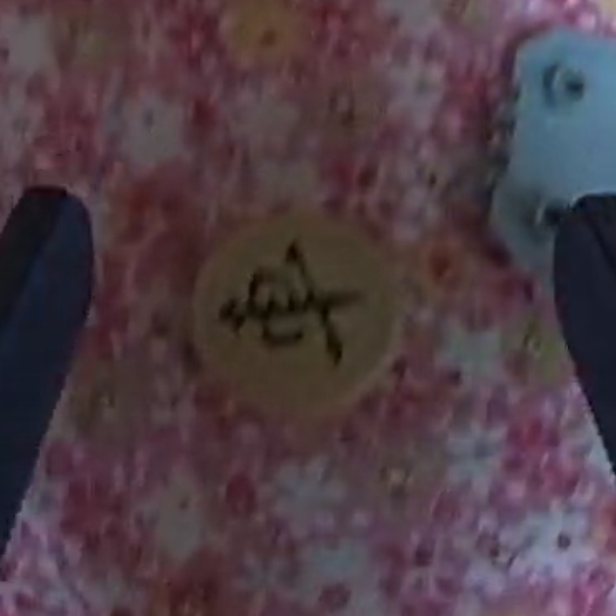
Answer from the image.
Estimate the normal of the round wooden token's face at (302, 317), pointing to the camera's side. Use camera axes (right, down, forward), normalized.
x=0.07, y=-0.17, z=-0.98
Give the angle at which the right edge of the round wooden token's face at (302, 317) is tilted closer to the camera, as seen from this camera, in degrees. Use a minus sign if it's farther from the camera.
-4
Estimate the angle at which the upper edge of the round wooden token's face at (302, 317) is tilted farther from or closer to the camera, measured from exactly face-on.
9 degrees farther.
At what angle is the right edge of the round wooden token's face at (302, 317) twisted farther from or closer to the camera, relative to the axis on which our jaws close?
3 degrees farther.
